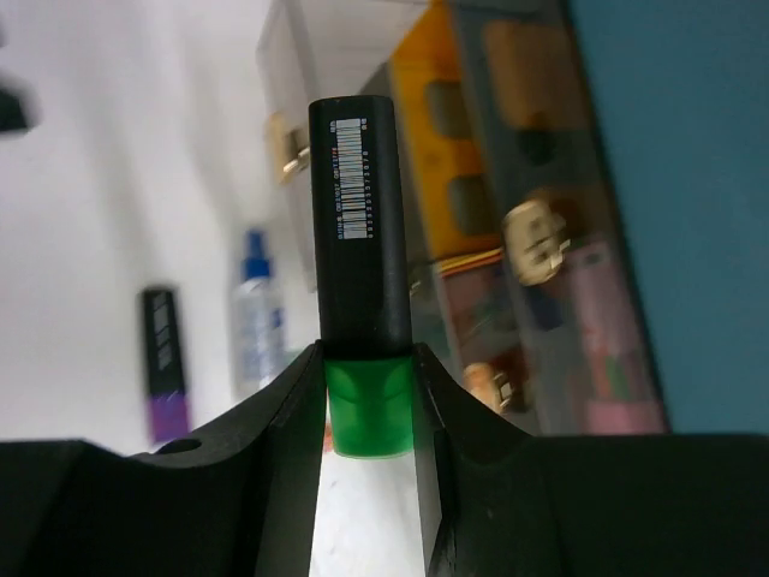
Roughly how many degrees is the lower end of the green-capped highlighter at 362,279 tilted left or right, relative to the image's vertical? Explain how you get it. Ends: lower 377,458; upper 347,97
Result: 5 deg right
